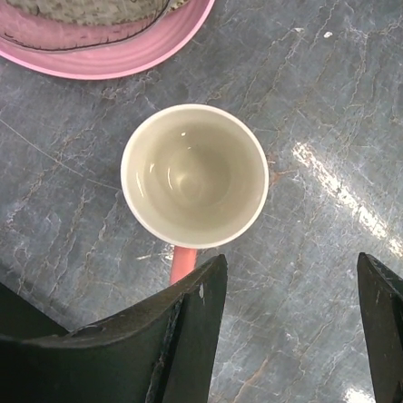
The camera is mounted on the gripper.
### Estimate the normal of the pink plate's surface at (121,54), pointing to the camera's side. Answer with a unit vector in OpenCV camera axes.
(-0.09, -0.22, -0.97)

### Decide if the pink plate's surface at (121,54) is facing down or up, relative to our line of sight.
Up

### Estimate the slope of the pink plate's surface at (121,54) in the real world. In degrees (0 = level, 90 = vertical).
17 degrees

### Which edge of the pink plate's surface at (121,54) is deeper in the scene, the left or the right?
Left

